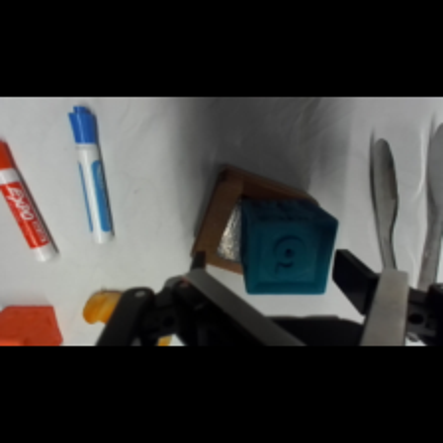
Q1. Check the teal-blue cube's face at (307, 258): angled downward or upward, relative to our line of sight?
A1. down

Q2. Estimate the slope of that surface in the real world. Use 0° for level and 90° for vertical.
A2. 1°

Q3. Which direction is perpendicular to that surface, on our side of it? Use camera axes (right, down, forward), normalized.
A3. (0.00, 0.32, -0.95)

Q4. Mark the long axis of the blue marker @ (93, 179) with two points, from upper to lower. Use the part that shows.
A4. (80, 107) and (103, 242)

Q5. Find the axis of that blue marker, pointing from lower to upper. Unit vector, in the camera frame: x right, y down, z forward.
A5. (0.01, -0.95, -0.31)

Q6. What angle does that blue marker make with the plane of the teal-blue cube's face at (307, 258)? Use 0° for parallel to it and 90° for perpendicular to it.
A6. 0°

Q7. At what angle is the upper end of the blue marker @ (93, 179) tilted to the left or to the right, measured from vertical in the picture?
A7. left by 10°

